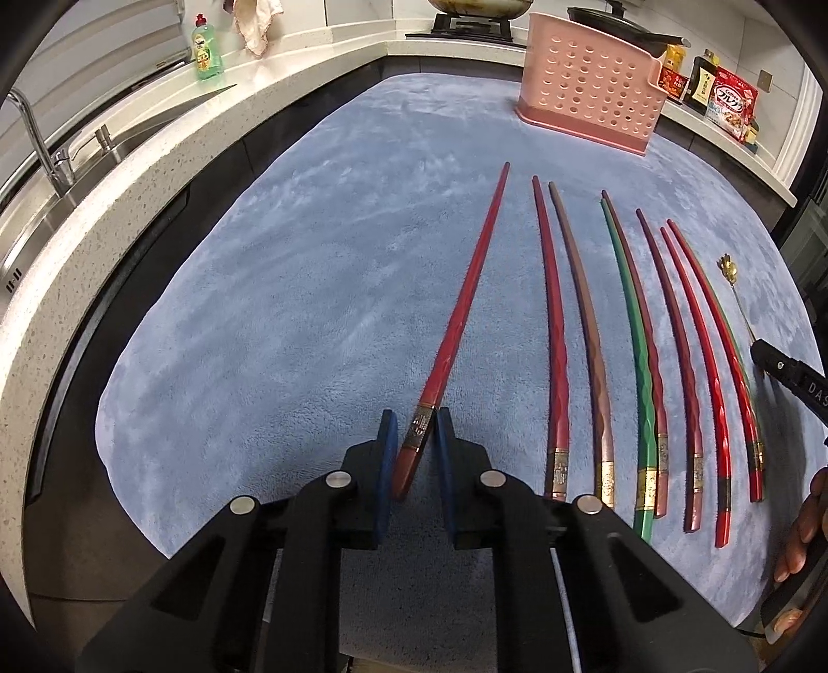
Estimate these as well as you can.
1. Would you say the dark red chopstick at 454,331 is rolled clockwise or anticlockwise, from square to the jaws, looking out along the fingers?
clockwise
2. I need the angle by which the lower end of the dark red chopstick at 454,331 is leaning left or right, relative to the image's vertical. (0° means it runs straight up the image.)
left by 19 degrees
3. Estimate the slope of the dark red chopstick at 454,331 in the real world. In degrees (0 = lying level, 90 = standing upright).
0 degrees
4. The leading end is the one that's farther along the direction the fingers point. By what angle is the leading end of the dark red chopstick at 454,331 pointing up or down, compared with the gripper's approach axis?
up by 44 degrees
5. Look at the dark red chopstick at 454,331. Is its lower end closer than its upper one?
yes
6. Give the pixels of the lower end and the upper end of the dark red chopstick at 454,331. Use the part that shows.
393,498 and 507,162
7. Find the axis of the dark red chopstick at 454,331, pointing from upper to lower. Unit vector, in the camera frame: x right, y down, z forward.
(-0.34, 0.81, -0.48)
